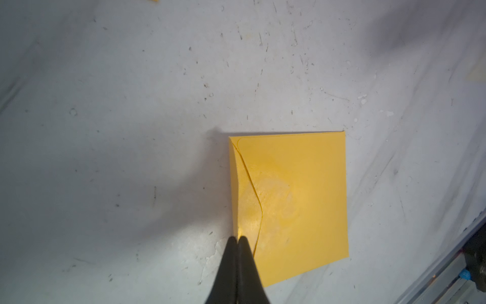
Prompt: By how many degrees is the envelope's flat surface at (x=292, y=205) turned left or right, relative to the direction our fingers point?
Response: Right by 19°.

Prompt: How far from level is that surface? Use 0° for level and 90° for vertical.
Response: 3°.

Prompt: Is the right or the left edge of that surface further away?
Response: Right.

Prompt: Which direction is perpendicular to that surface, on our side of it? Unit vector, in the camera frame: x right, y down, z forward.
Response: (0.33, 0.07, -0.94)

